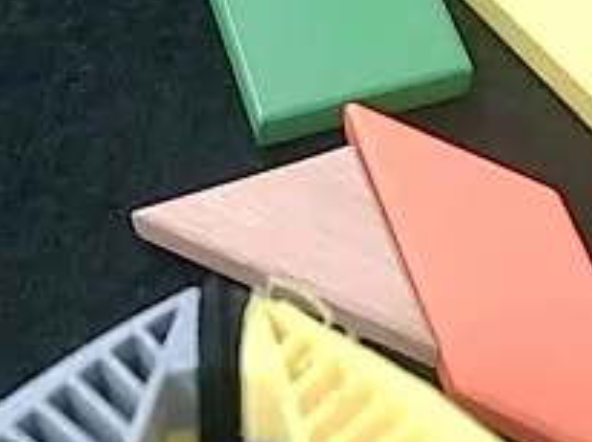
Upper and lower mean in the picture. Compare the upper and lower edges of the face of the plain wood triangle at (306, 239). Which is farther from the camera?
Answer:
the upper edge
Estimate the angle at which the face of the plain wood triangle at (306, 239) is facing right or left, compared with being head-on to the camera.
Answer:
left by 2°
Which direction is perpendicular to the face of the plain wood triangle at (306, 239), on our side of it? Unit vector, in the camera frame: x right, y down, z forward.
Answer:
(-0.05, -0.44, -0.90)
